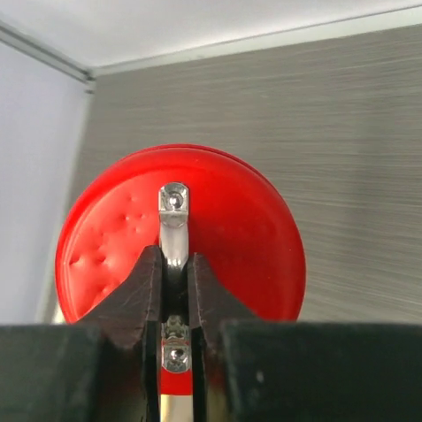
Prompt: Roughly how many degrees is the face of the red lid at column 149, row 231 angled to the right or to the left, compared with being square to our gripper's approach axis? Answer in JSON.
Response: {"direction": "left", "degrees": 3}

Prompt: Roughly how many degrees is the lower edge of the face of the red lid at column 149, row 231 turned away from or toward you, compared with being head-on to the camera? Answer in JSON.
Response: {"direction": "away", "degrees": 8}

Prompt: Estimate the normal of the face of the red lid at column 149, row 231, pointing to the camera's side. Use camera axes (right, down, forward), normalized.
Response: [0.03, 0.08, -1.00]

